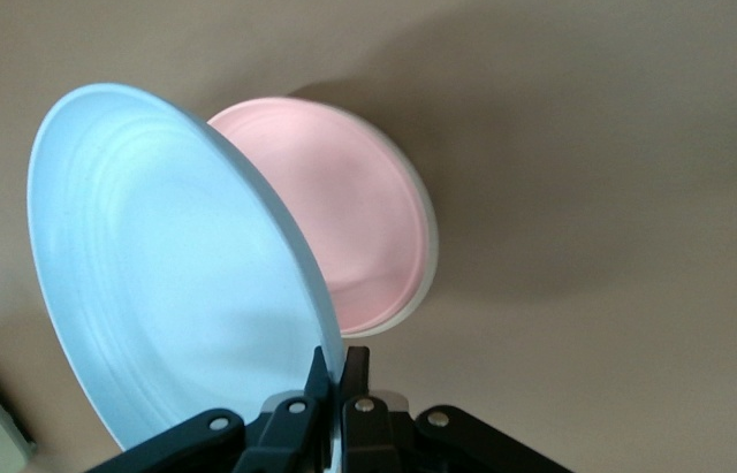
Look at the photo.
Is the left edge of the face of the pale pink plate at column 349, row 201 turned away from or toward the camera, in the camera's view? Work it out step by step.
Normal (right, down, forward): x=-0.37, y=0.39, z=-0.85
Result: Away.
